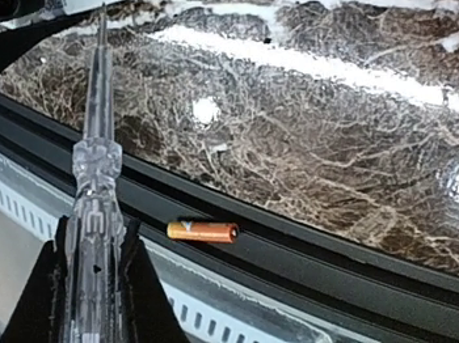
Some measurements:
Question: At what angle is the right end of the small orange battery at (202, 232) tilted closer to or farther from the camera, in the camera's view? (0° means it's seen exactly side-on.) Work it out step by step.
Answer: Ends: right (238, 233); left (167, 229)
Axis, left to right (right, down, forward): [0.90, -0.03, -0.44]
Result: 29° closer

